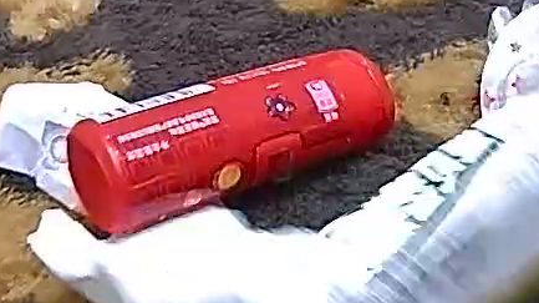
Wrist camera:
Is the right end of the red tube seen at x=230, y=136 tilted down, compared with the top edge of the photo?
no
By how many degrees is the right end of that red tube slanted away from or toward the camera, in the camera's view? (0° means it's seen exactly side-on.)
31 deg away
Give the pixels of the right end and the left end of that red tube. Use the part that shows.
x=393, y=85 and x=69, y=193
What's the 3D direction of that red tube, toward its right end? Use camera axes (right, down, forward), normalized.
[0.80, -0.27, 0.53]
